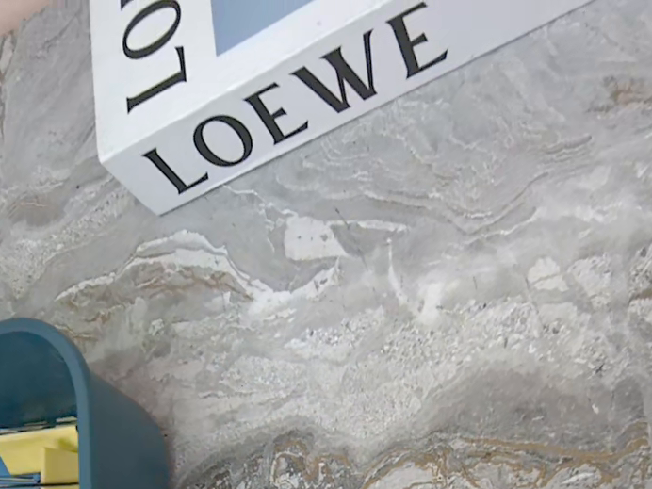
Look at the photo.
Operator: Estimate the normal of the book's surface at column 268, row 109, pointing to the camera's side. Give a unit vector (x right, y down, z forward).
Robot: (0.10, 0.78, -0.61)
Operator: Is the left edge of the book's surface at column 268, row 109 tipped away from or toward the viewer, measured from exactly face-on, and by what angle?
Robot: 5 degrees toward the viewer
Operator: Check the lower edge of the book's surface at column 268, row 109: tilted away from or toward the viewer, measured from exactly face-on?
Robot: away from the viewer
